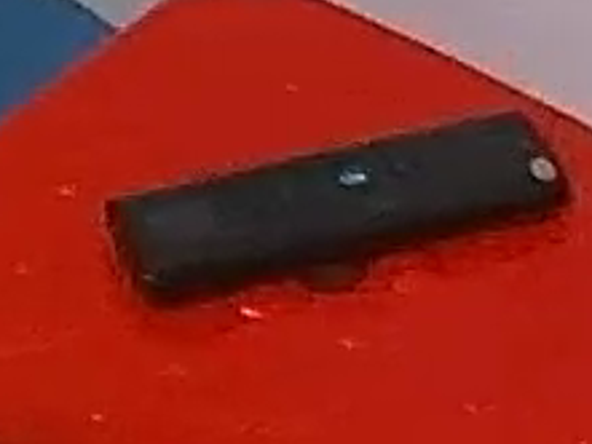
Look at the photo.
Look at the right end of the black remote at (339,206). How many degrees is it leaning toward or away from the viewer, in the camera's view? 22 degrees away from the viewer
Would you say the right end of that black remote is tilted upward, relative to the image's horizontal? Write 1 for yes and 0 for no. 1
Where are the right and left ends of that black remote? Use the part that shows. (560,156) and (115,257)
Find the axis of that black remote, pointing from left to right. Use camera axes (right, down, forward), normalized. [0.91, -0.21, 0.35]
